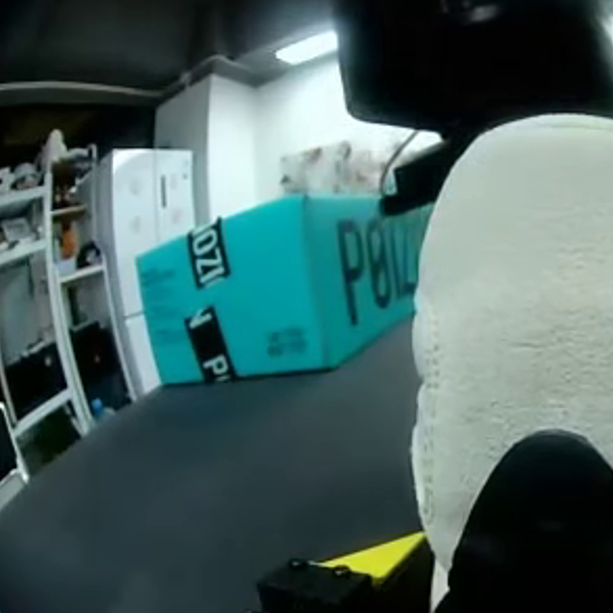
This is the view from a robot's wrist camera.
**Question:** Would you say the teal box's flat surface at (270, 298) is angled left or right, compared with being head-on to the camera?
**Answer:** left

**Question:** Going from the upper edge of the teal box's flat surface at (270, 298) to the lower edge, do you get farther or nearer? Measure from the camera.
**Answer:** farther

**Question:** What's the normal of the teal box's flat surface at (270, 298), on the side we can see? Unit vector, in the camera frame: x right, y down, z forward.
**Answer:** (-0.53, 0.23, -0.82)

